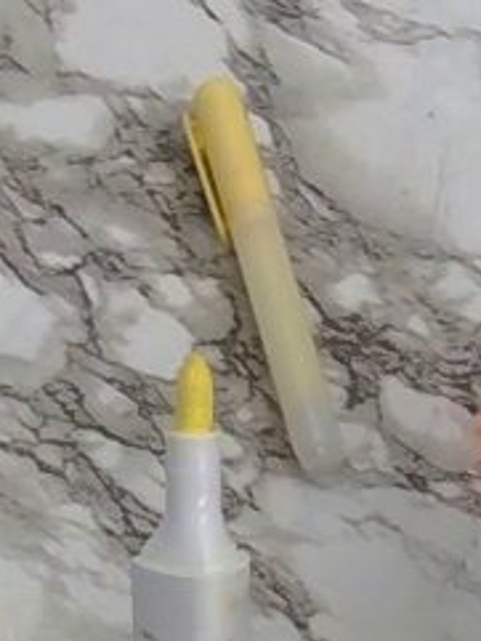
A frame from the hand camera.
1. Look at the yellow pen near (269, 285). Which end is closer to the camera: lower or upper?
lower
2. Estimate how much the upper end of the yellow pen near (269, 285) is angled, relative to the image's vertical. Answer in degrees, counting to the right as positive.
-18
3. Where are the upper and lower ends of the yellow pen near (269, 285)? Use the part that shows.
(203, 83) and (330, 471)
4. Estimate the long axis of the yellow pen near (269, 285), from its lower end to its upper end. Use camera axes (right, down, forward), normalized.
[-0.30, -0.90, 0.31]
